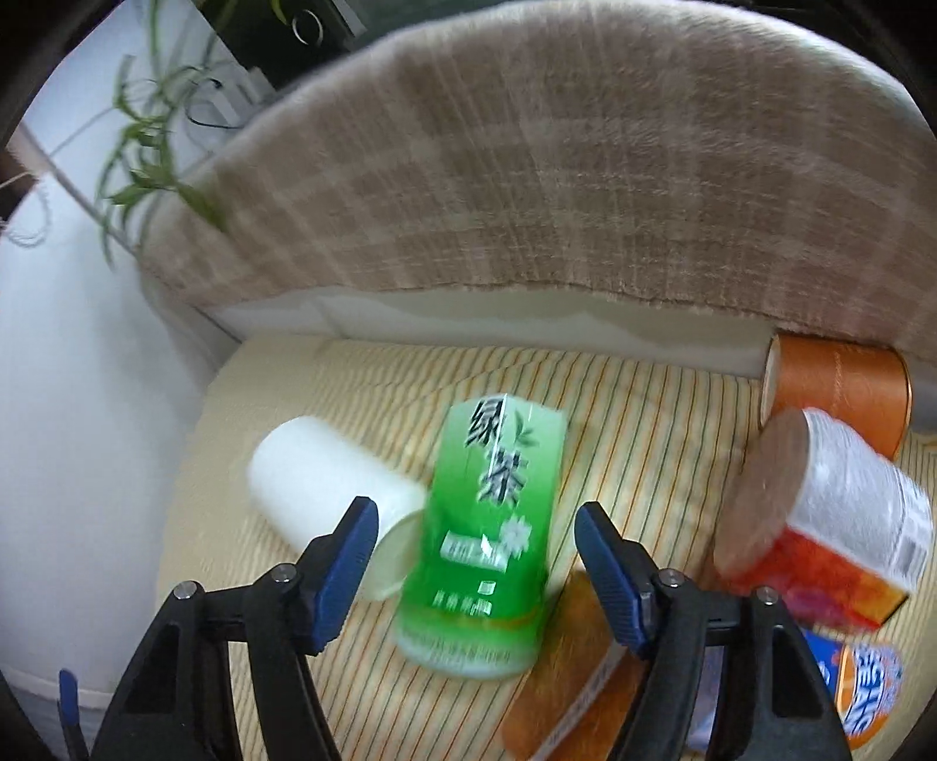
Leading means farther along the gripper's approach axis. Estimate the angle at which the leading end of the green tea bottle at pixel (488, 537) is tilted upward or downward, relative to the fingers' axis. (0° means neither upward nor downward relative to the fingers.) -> 50 deg up
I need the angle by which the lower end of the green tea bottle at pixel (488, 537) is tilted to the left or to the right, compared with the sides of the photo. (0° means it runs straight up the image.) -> 12 deg left
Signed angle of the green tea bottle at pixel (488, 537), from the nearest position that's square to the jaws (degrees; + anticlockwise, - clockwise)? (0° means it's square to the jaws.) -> -16
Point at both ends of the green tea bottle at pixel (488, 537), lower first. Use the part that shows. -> (456, 675) and (515, 397)
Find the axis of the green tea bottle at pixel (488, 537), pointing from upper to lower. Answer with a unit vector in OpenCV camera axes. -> [-0.22, 0.85, -0.47]
